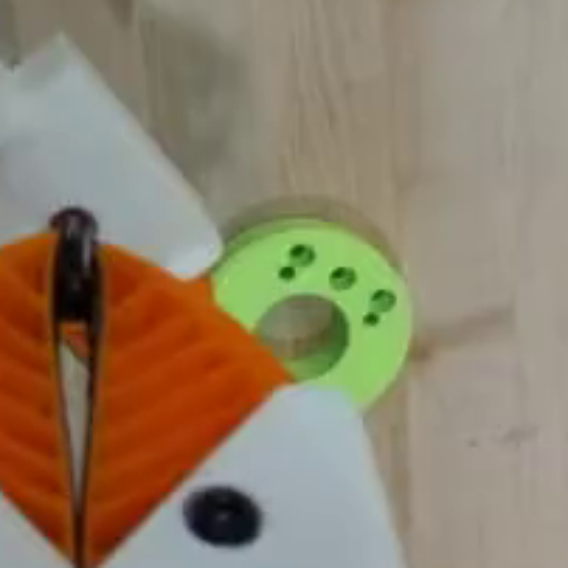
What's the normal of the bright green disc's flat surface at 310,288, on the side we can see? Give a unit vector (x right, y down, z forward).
(0.26, 0.39, -0.88)

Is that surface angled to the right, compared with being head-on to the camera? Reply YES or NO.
YES

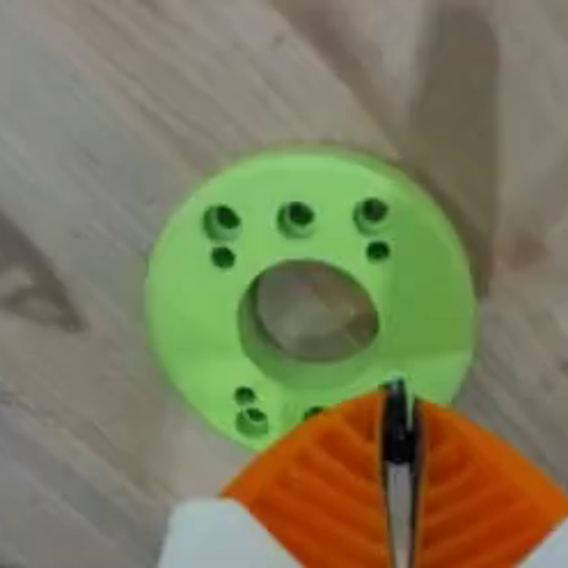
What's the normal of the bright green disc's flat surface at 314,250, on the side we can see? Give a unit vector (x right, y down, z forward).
(-0.12, 0.39, -0.91)

